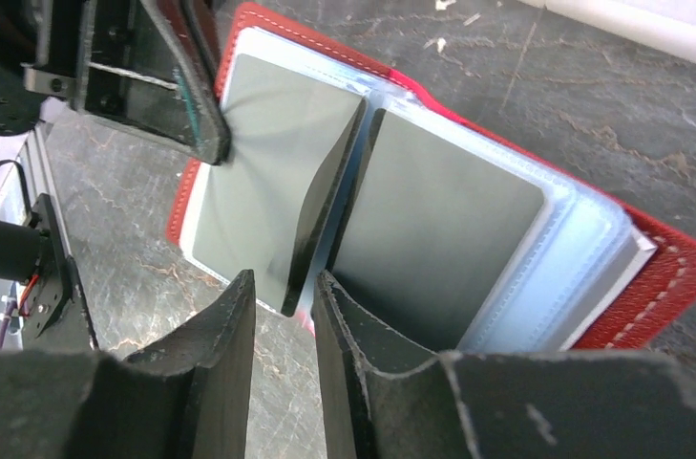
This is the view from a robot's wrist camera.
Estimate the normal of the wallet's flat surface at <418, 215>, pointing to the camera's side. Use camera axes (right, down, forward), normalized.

x=-0.49, y=0.09, z=-0.87

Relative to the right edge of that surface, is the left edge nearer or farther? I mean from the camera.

Farther

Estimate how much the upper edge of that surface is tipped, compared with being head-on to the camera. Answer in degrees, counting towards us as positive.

4

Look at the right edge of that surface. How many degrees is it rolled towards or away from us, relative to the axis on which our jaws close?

37 deg towards

